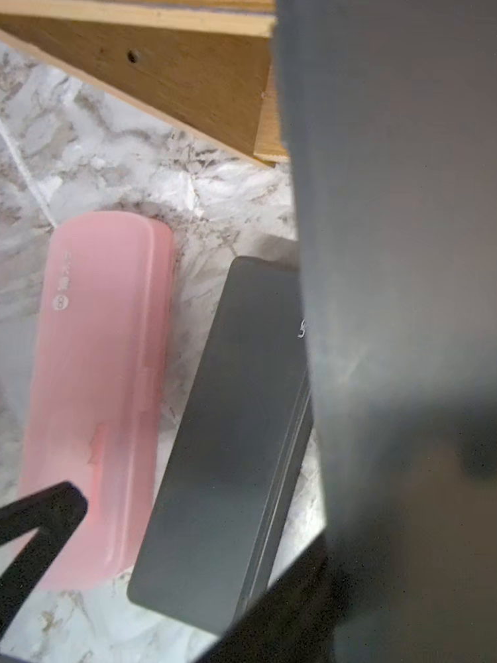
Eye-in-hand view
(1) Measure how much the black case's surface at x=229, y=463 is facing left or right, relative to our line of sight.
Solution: 39 degrees left
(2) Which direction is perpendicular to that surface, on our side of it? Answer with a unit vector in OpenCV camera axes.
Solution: [-0.62, -0.02, -0.78]
